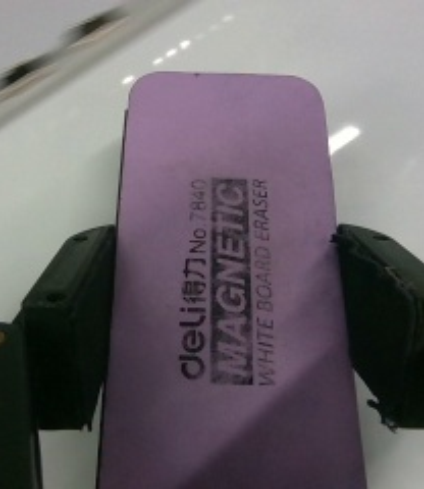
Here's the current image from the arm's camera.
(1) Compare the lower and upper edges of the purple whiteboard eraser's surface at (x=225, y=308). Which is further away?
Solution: upper
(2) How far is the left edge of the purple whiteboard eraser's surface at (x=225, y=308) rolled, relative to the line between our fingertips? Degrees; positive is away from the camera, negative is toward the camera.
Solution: -1
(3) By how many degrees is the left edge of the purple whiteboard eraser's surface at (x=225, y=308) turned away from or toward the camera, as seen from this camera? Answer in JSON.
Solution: {"direction": "toward", "degrees": 6}
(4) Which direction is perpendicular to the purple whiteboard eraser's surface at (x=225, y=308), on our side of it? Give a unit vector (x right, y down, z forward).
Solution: (0.07, -0.36, -0.93)
